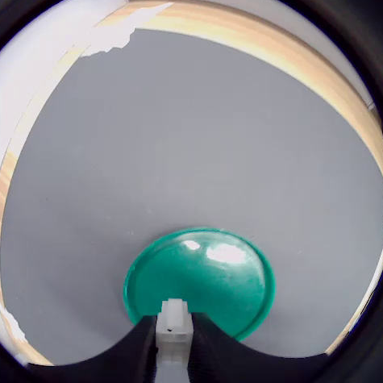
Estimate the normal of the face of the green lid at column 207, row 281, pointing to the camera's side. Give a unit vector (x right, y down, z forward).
[-0.05, -0.06, -1.00]
